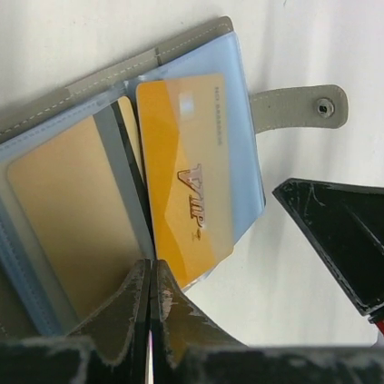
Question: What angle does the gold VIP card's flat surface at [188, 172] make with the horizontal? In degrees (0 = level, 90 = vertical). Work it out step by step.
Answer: Normal (right, down, forward): (0.79, 0.10, -0.60)
Up: (0.80, 0.08, -0.60)
Result: 1°

